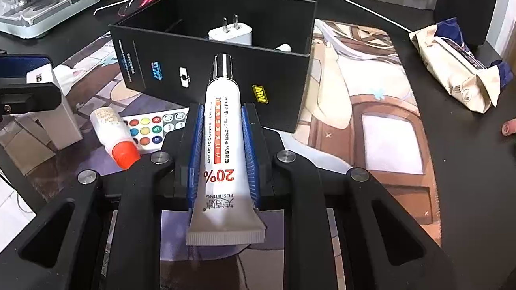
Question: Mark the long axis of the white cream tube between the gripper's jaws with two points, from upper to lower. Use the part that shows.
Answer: (222,54) and (223,245)

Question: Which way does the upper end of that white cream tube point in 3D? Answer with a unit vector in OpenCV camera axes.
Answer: [-0.10, -0.88, 0.47]

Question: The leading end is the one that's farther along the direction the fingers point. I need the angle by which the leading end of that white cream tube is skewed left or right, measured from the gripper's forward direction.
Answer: 0 degrees.

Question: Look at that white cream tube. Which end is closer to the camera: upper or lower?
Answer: Lower.

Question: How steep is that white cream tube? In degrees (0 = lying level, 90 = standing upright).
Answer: 9 degrees.

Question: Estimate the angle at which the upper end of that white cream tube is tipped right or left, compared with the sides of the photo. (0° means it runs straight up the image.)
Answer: 0 degrees.

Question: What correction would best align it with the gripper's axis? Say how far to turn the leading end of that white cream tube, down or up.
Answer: Turn it down by 25 degrees.

